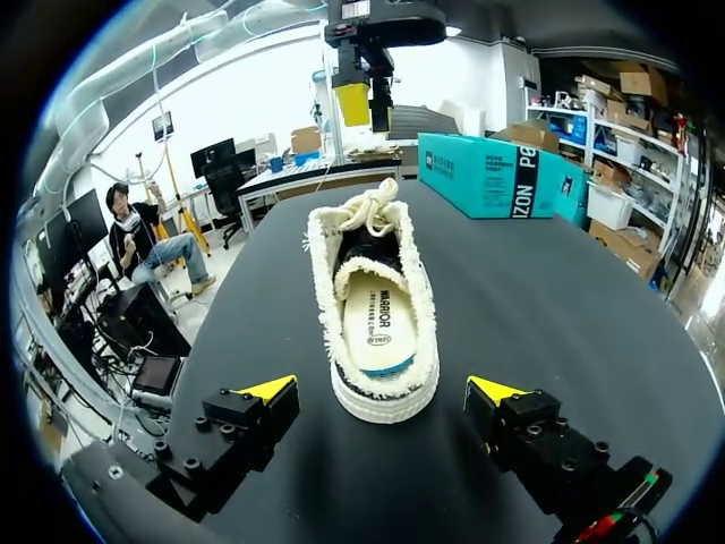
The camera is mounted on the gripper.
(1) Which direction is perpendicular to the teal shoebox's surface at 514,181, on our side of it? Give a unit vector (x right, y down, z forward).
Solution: [0.07, 0.55, -0.83]
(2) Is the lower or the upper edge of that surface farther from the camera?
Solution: Lower
